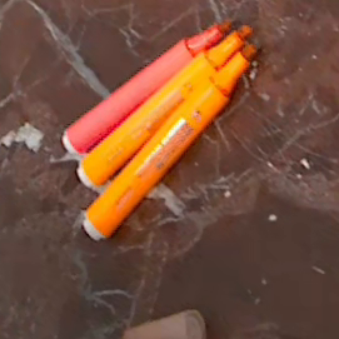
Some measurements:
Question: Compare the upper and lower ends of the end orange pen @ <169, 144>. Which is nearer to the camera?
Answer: the upper end

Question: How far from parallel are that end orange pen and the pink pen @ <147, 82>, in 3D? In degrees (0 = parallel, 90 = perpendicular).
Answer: 15°

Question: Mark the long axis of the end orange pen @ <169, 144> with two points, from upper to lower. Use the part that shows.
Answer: <247, 58> and <87, 234>

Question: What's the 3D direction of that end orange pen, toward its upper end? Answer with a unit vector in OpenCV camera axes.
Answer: (0.69, -0.66, -0.28)

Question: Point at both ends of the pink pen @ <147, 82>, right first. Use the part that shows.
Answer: <226, 18> and <66, 148>

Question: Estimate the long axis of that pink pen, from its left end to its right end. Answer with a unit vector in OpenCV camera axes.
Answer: (0.73, -0.49, -0.48)

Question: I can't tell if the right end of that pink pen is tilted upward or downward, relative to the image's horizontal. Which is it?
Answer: upward

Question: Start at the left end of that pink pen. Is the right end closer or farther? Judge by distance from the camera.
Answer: closer

